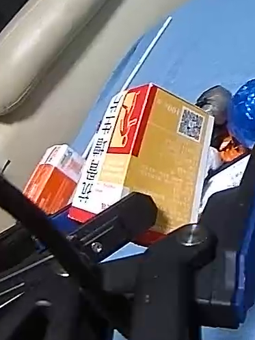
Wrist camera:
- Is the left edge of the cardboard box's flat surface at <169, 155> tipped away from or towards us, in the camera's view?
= towards
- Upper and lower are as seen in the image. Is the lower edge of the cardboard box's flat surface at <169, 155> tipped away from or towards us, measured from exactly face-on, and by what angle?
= 7° towards
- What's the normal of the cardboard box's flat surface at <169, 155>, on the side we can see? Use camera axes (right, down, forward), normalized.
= [0.17, -0.09, -0.98]
